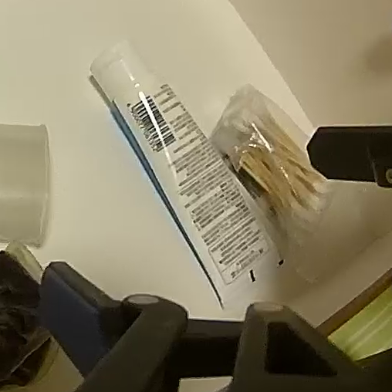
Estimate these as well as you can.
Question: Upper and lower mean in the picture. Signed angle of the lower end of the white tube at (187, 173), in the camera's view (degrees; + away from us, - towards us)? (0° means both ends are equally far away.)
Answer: 3

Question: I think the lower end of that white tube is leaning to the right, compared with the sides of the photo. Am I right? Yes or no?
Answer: Yes.

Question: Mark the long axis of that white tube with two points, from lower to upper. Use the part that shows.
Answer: (262, 298) and (103, 52)

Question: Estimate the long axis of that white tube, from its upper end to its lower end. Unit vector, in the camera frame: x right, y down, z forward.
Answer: (0.55, 0.83, 0.10)

